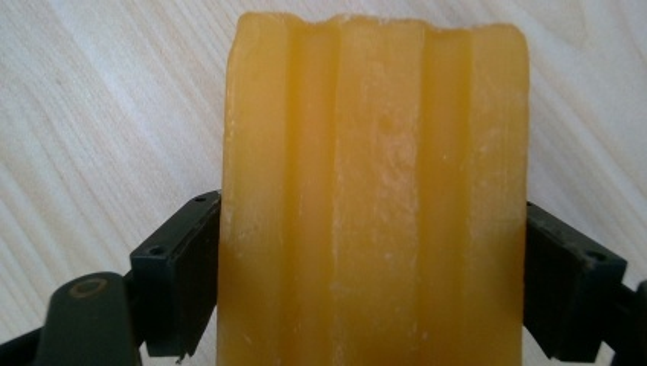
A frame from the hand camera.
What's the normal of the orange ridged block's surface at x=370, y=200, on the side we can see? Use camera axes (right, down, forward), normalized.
(-0.02, -0.01, -1.00)

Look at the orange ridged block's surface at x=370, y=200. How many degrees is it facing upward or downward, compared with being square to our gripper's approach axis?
19 deg up

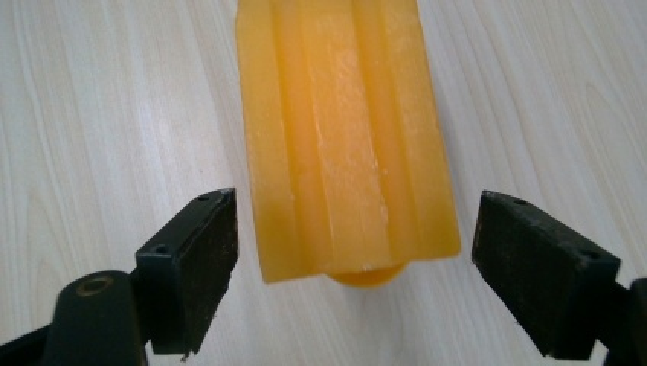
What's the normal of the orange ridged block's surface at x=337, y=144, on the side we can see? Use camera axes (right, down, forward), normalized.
(0.02, -0.11, -0.99)

